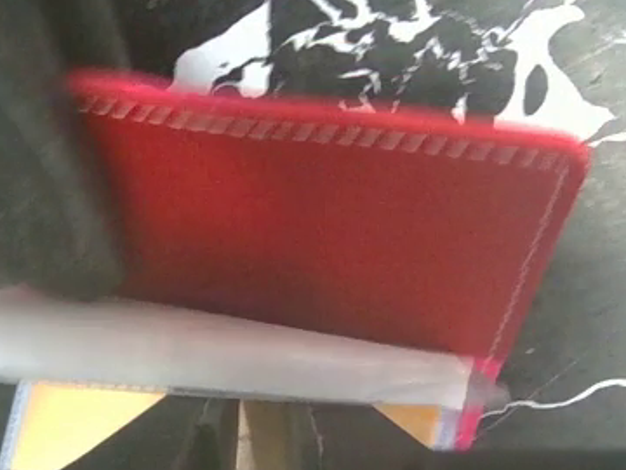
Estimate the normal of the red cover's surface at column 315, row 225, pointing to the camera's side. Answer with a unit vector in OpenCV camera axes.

(-0.13, 0.65, -0.75)

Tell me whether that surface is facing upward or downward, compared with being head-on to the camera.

downward

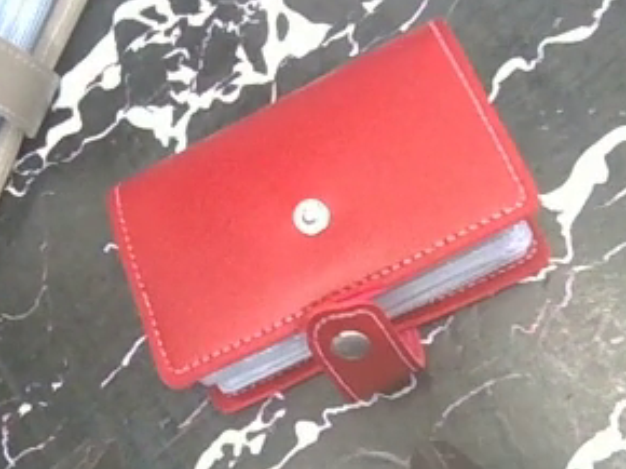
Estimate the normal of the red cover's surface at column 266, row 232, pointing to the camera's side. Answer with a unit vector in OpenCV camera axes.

(-0.29, -0.34, -0.89)

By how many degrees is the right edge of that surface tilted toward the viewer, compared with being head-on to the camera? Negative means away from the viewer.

21

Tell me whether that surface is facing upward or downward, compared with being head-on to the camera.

upward

